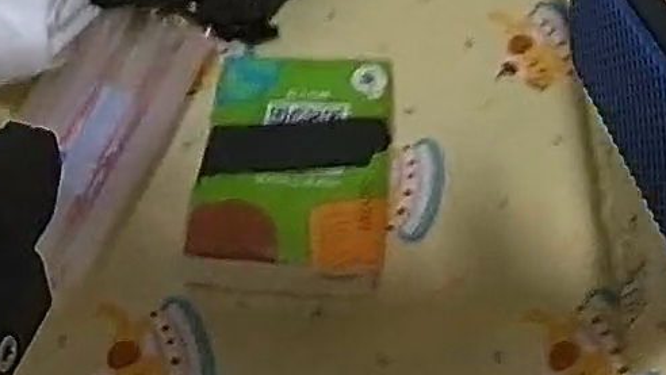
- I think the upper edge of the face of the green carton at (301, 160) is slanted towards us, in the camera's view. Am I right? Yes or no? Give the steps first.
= Normal (right, down, forward): (-0.03, -0.48, -0.87)
Result: No
